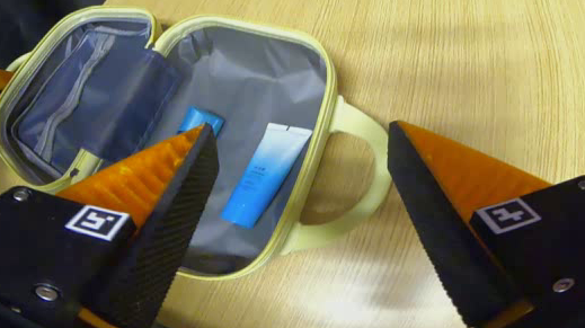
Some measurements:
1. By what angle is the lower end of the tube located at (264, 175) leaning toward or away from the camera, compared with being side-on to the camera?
5° toward
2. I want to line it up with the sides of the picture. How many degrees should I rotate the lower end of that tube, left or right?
Turn it 29° right
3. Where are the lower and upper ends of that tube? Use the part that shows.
(235, 225) and (292, 123)
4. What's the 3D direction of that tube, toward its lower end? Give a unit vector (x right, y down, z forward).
(-0.39, 0.91, -0.15)
